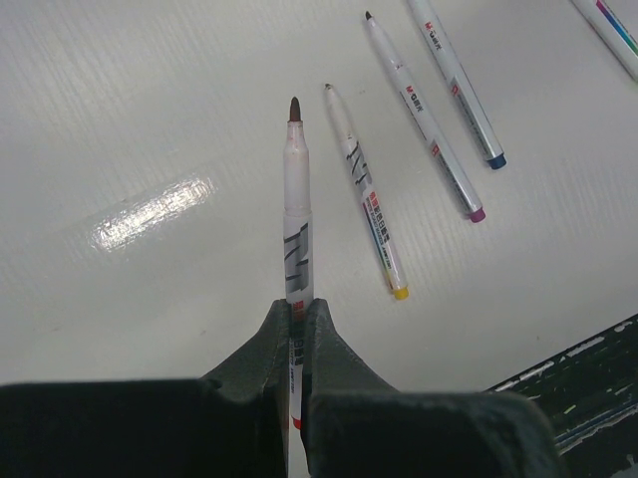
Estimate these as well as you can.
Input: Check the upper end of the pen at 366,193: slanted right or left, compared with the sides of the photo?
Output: Left
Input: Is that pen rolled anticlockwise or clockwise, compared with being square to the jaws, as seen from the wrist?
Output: Anticlockwise
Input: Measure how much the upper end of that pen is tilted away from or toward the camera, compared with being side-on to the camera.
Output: Toward the camera by 8 degrees
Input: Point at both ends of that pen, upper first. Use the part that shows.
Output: 328,83 and 403,299
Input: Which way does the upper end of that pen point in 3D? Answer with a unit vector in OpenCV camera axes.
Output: x=-0.35, y=-0.92, z=-0.19
